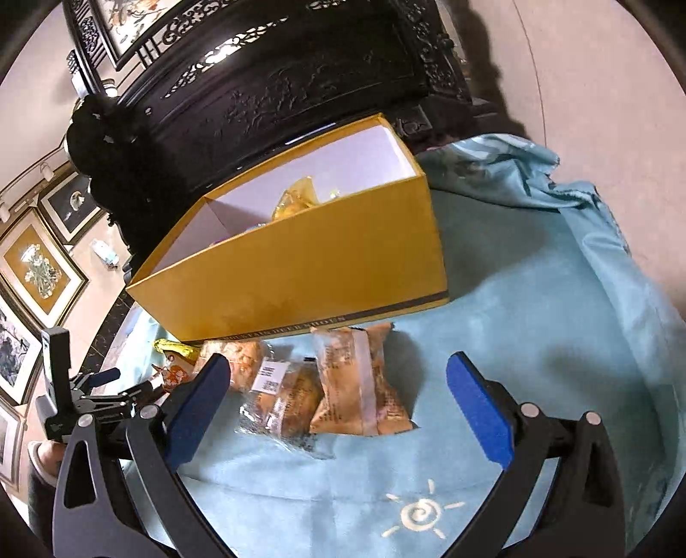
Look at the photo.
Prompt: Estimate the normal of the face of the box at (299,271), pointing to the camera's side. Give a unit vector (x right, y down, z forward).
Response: x=-0.05, y=0.71, z=-0.70

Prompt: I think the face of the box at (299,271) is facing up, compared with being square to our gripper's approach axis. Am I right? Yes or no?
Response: no

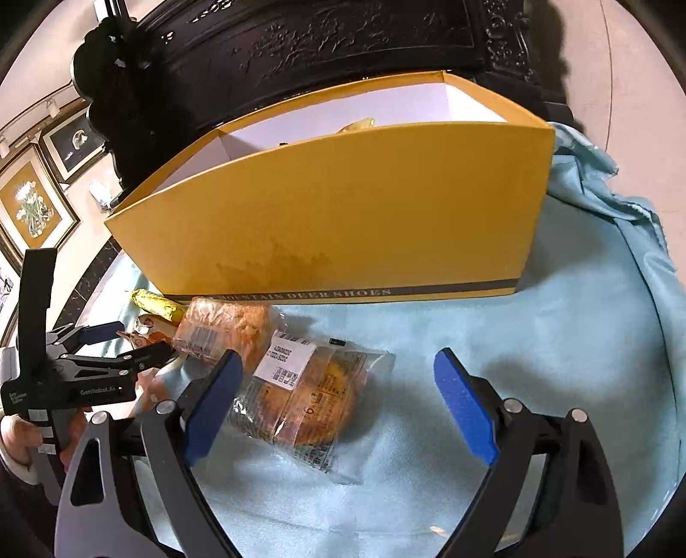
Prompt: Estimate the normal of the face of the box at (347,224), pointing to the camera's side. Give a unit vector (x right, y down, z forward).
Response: x=-0.14, y=0.77, z=-0.63

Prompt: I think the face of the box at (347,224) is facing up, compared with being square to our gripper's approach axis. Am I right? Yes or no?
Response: no

